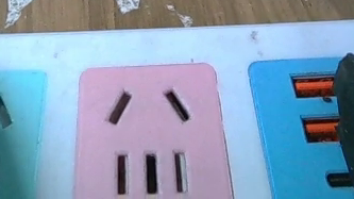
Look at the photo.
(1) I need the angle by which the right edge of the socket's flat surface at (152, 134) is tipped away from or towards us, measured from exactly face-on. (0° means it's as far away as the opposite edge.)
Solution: Away from us by 1°
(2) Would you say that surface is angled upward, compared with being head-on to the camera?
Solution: Yes
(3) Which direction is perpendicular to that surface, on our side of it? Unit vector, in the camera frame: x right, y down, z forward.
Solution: x=0.06, y=-0.30, z=-0.95
